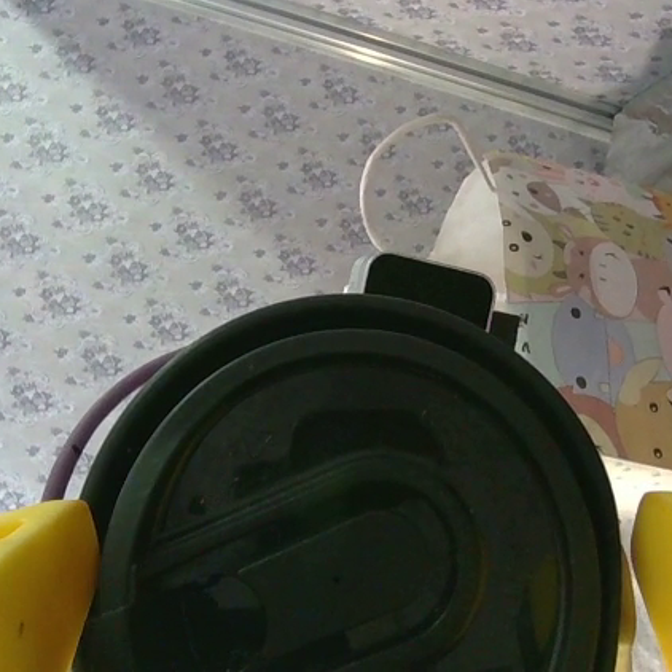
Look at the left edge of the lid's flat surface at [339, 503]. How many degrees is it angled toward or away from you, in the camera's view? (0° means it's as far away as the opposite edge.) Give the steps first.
Normal (right, down, forward): [0.09, -0.14, -0.99]
Result: 6° toward.

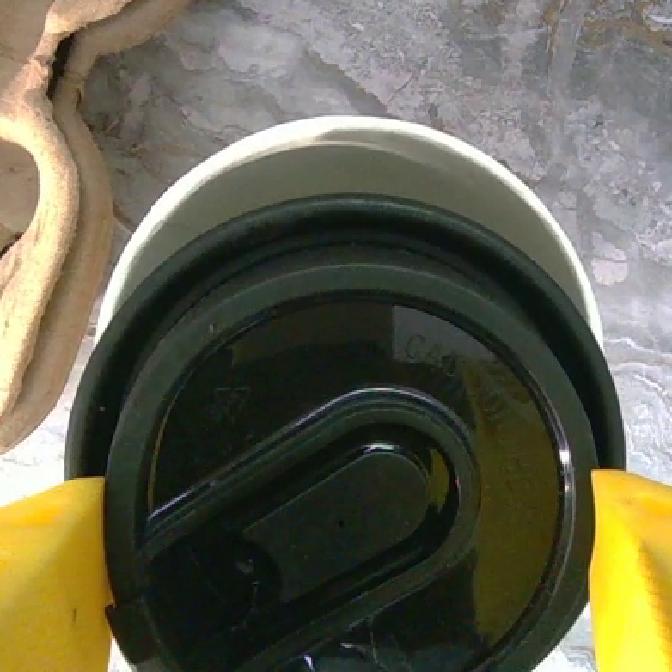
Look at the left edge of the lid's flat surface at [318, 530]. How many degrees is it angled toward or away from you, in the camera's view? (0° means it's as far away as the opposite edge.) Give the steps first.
Normal (right, down, forward): [0.04, 0.14, -0.99]
Result: 1° toward.

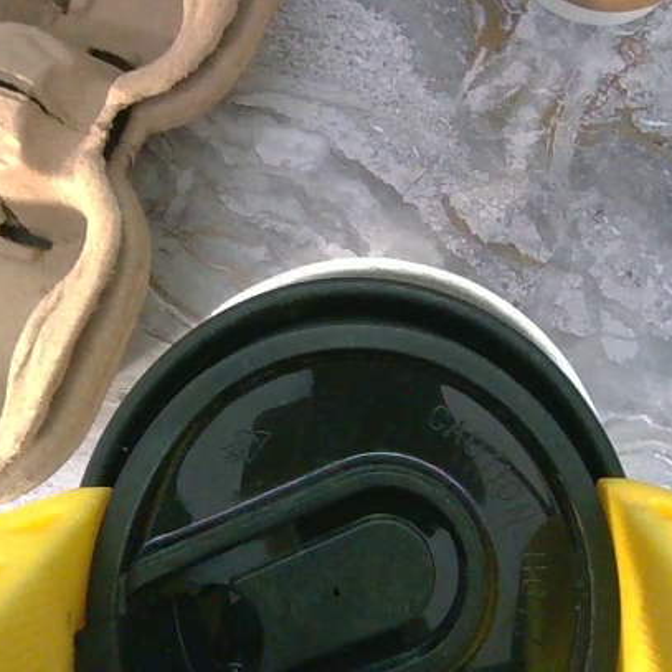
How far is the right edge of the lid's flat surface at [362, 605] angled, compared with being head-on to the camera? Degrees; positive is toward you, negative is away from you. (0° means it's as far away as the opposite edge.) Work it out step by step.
Normal (right, down, forward): [-0.04, -0.13, -0.99]
Result: 0

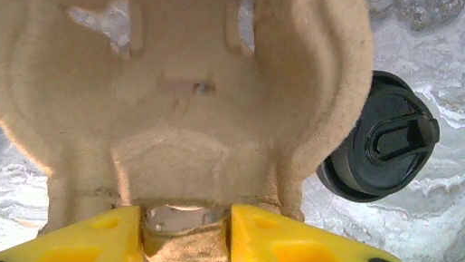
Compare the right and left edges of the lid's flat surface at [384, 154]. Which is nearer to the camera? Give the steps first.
Normal (right, down, forward): [0.40, 0.19, -0.90]
Result: Left.

